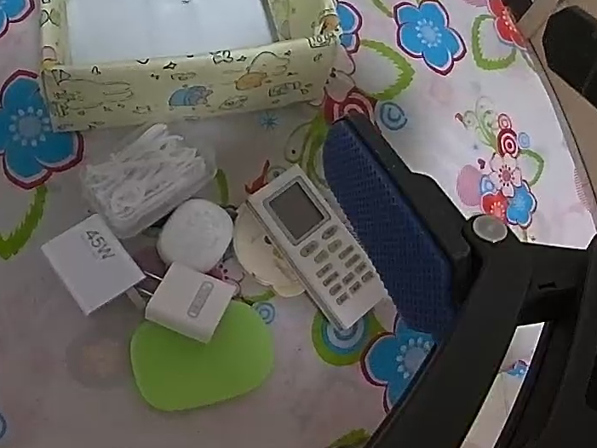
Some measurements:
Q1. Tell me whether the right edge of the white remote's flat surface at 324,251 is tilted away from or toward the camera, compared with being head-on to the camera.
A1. away from the camera

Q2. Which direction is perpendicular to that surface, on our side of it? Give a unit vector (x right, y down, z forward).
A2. x=0.31, y=-0.22, z=-0.92

